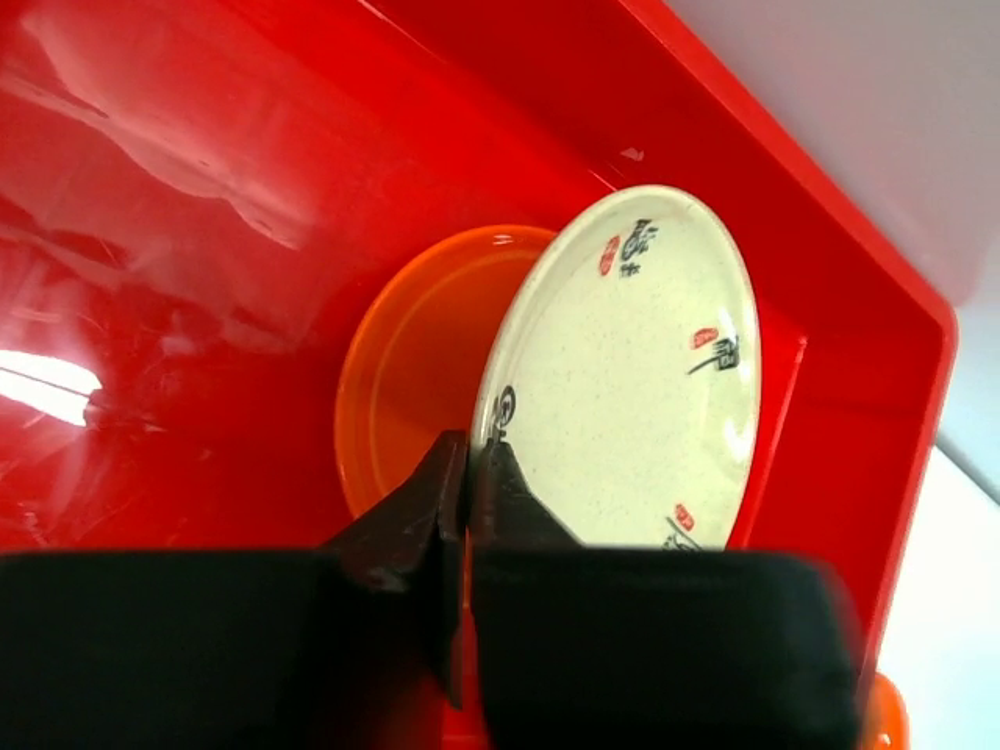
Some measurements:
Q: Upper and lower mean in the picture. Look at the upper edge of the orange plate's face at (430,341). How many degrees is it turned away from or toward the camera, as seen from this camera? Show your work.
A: Normal (right, down, forward): [0.55, 0.10, -0.83]
Result: toward by 3°
